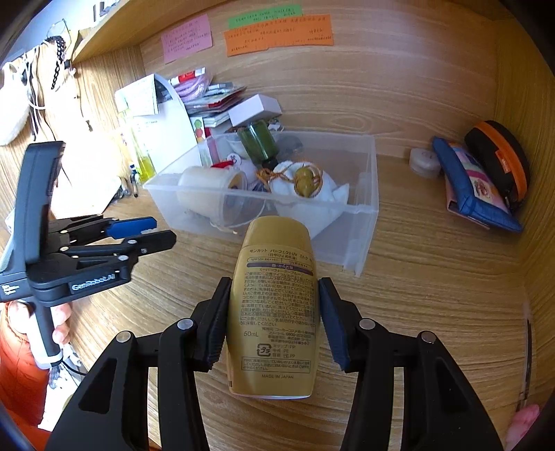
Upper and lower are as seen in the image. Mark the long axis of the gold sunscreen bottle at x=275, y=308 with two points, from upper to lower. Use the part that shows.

x=279, y=216 and x=271, y=399

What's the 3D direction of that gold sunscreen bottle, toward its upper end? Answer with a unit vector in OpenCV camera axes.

x=0.04, y=-0.80, z=0.61

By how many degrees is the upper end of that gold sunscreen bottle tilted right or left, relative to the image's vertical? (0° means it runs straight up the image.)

3° right.

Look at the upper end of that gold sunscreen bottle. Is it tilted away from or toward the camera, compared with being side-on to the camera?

Away.

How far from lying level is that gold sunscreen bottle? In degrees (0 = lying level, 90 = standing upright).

10°.

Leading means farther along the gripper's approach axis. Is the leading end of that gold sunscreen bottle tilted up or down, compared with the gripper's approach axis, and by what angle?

39° up.

